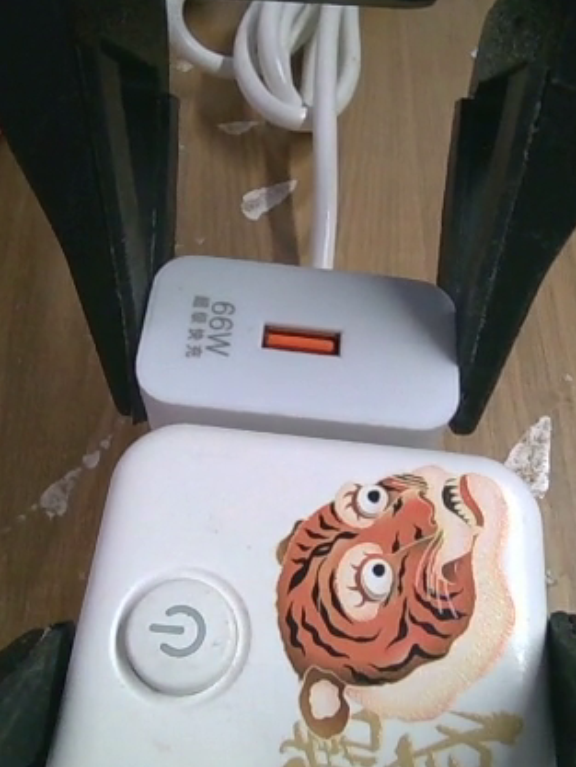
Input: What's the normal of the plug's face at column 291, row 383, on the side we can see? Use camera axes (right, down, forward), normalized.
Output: x=0.04, y=-0.50, z=-0.87
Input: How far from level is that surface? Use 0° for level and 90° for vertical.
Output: 2 degrees
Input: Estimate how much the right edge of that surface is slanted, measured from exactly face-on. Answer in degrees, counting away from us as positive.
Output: 3
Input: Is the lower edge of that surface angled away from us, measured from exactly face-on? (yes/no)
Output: no
